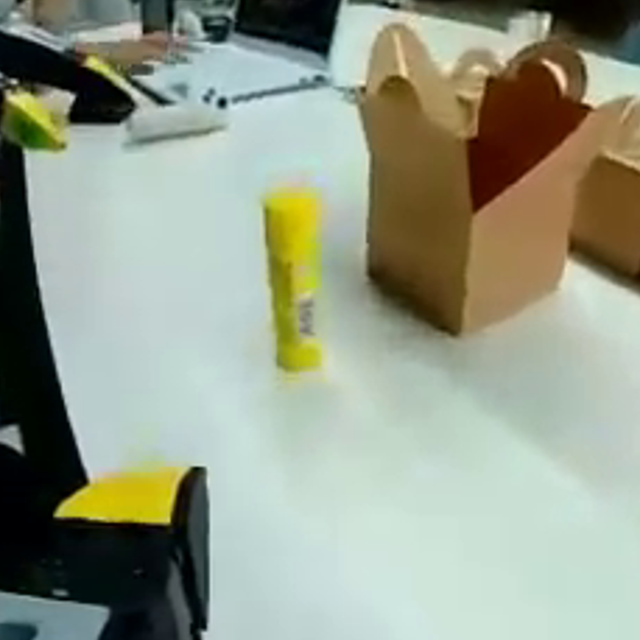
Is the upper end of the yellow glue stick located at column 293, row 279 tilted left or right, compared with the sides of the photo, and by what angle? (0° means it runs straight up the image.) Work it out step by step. Ends: upper column 290, row 188; lower column 298, row 370
Result: 3° left
